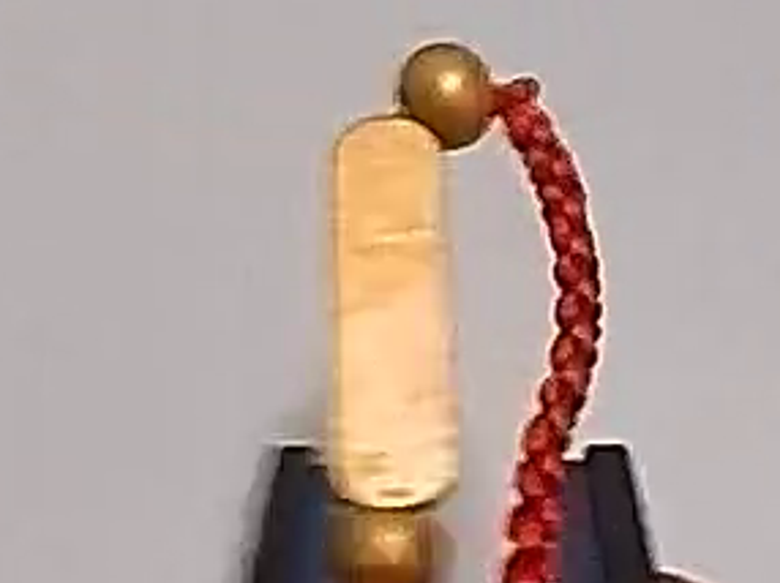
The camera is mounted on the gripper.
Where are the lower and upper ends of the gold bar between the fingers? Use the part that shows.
(392, 511) and (386, 113)
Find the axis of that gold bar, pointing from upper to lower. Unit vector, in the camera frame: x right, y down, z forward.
x=0.01, y=0.94, z=-0.35
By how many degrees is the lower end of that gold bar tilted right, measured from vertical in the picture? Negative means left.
1
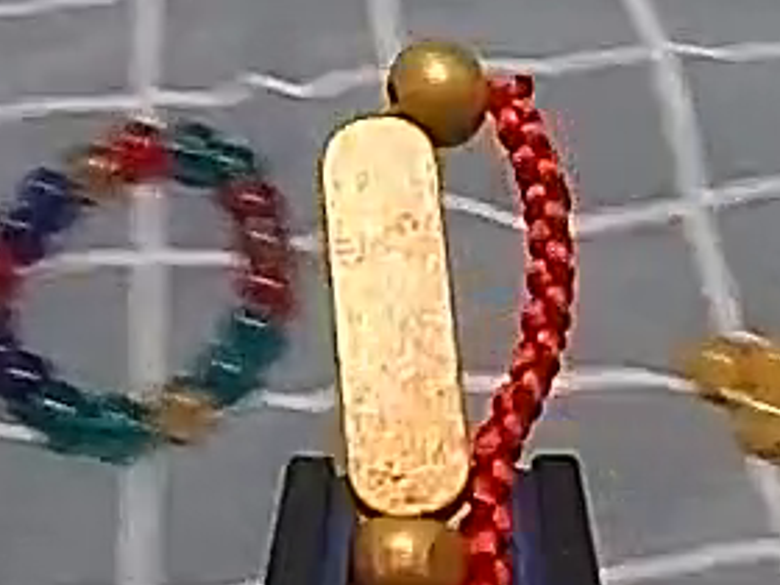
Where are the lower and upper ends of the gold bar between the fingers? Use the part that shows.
(421, 515) and (366, 115)
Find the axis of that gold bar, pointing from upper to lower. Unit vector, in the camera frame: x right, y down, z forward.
x=0.12, y=0.89, z=-0.44
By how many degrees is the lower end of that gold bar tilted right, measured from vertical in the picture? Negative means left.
8
